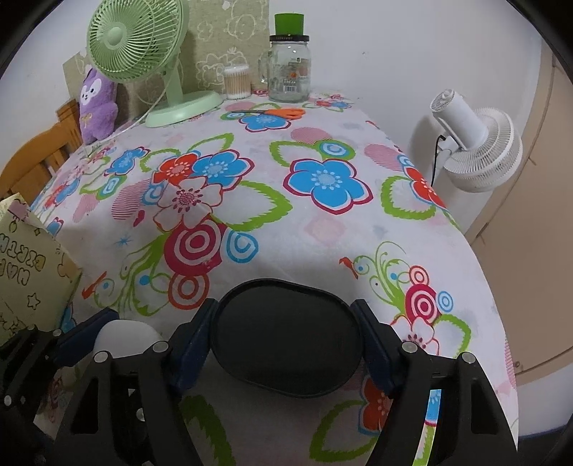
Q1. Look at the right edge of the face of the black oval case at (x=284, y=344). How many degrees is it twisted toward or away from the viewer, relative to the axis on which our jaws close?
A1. Toward by 4 degrees

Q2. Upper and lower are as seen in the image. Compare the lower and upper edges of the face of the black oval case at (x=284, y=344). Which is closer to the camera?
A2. Lower

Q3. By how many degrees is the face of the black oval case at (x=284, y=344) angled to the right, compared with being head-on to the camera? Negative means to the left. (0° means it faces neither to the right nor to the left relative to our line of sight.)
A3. -4

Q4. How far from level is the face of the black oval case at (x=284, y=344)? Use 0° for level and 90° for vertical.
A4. 4 degrees

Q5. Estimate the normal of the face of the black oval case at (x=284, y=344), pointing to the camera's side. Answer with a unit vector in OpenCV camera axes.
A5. x=-0.07, y=-0.67, z=-0.74

